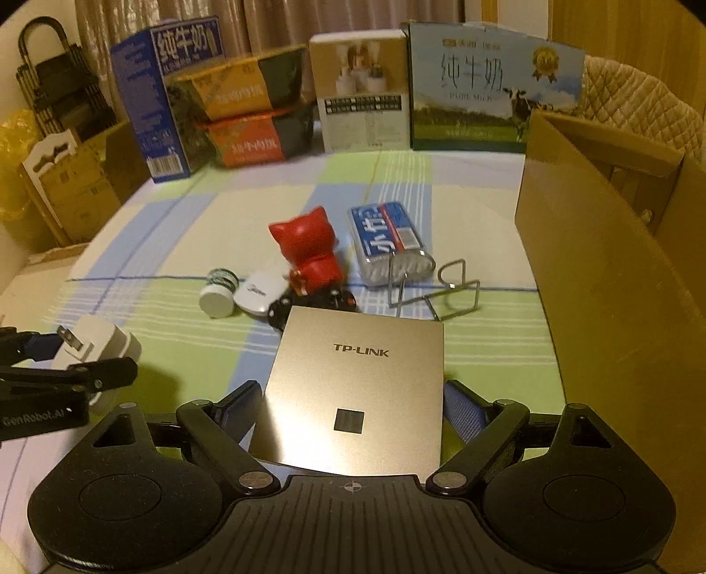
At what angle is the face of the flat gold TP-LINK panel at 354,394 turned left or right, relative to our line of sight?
left by 2°

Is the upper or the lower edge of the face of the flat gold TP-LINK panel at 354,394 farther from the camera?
upper

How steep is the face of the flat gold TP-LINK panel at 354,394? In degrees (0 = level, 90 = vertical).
5°

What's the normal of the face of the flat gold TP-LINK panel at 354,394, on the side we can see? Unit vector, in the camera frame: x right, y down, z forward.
[-0.03, -0.63, -0.77]

